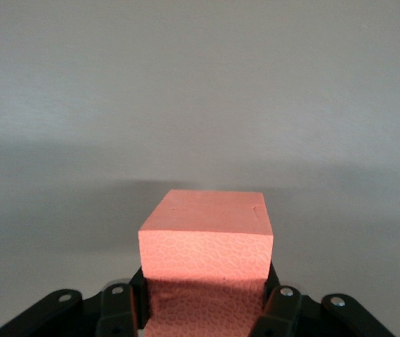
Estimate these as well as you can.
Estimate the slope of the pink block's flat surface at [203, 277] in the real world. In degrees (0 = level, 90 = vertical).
11 degrees
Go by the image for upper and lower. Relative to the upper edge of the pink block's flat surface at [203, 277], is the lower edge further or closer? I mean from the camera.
Further
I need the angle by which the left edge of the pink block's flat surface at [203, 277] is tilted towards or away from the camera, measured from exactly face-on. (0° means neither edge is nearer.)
Away by 7 degrees
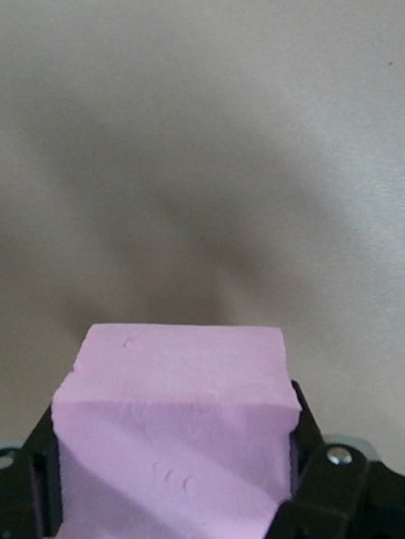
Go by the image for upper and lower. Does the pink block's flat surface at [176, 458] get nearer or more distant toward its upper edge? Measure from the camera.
Nearer
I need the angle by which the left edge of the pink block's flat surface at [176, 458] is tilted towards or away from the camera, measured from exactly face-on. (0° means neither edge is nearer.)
Away by 3 degrees
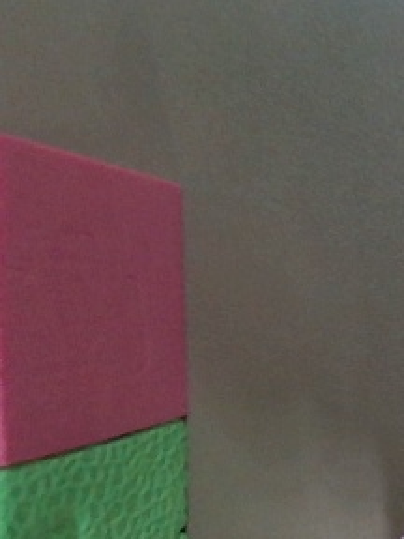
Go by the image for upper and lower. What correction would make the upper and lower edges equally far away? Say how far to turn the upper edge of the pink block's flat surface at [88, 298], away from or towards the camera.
Turn it towards the camera by 2 degrees
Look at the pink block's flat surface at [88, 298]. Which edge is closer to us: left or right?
Left
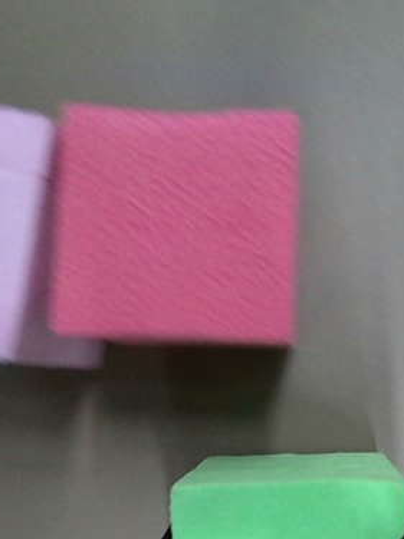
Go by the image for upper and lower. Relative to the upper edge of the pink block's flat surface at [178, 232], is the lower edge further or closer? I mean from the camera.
Closer
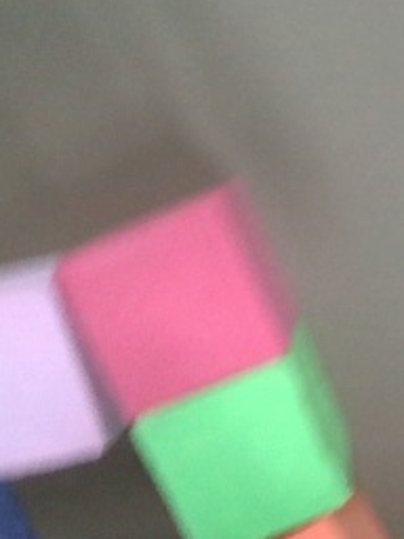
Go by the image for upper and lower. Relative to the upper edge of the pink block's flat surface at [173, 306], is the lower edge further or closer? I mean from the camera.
Further
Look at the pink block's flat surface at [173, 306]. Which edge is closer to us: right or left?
Right
